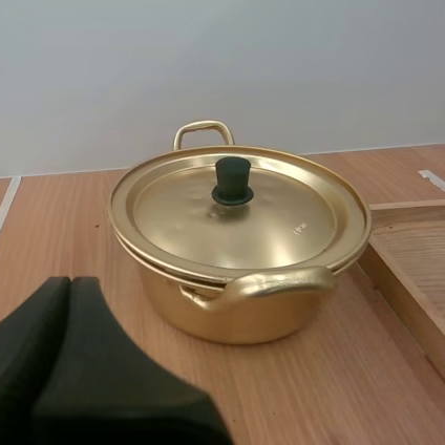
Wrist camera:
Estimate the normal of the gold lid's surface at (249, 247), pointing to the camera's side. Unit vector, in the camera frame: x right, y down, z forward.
x=0.05, y=-0.83, z=-0.56
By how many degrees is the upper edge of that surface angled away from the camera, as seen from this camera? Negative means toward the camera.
53
